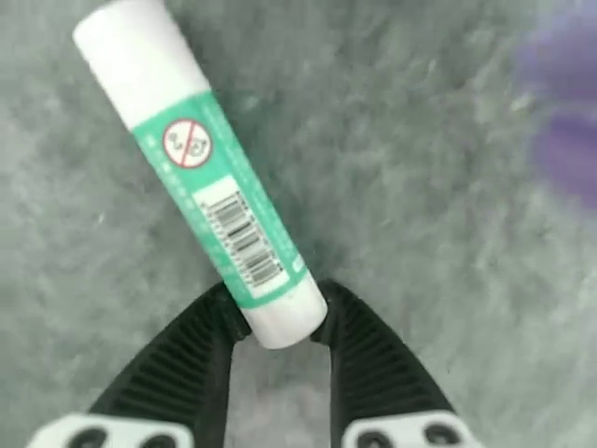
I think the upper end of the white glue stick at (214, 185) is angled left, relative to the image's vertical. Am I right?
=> Yes
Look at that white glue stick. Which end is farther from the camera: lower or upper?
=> Lower
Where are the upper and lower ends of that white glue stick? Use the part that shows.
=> (108, 3) and (304, 338)
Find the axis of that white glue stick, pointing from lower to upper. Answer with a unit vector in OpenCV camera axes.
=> x=-0.43, y=-0.83, z=-0.37
